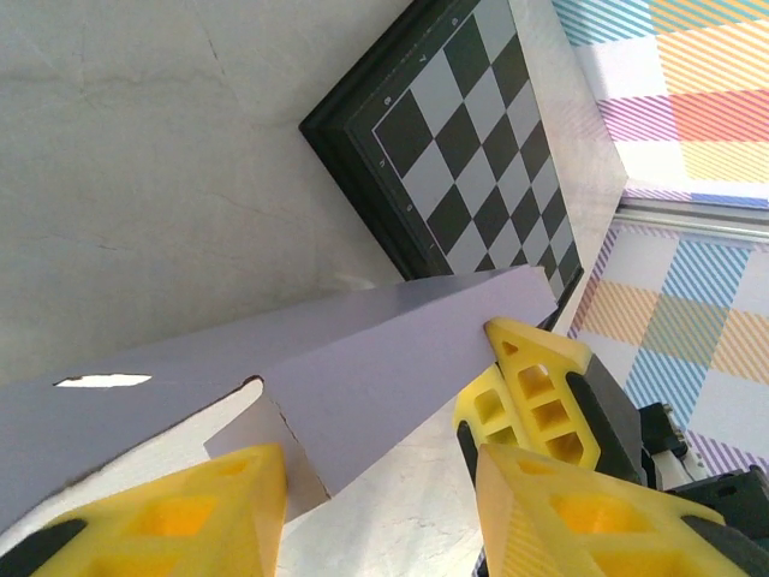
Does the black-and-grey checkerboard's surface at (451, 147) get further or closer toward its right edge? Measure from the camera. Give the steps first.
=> Normal (right, down, forward): [0.70, 0.24, -0.67]
Result: further
